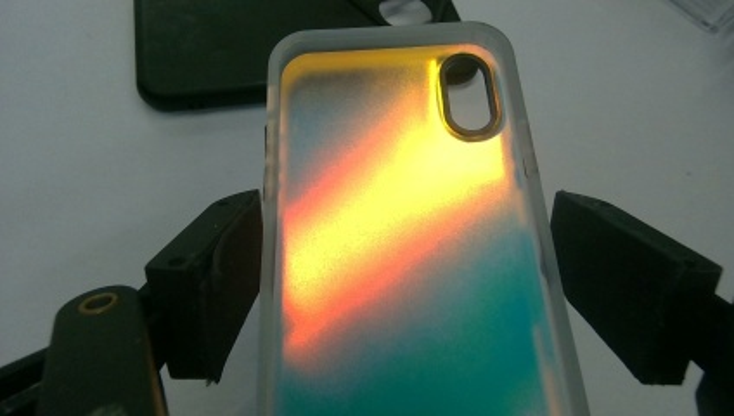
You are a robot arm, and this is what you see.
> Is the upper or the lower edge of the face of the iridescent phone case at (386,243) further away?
the upper edge
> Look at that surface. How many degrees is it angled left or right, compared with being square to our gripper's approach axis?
2° left
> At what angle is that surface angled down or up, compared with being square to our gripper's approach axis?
34° up
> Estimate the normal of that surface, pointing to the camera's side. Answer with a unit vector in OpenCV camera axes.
(-0.02, -0.28, -0.96)
